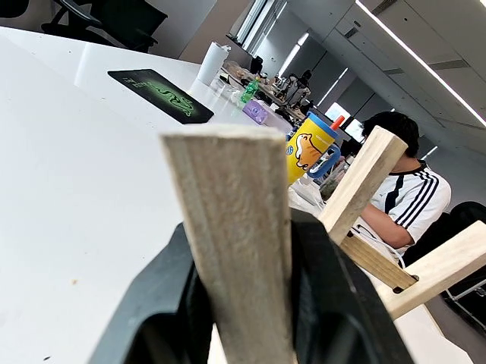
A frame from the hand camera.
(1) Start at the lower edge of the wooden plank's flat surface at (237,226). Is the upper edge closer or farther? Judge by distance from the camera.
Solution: Closer.
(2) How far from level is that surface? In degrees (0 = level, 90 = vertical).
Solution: 81°.
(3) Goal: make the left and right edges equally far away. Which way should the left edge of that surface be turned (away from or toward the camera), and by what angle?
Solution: Turn it toward the camera by 4°.
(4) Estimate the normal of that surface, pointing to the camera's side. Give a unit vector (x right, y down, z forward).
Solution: [-0.04, 0.27, -0.96]
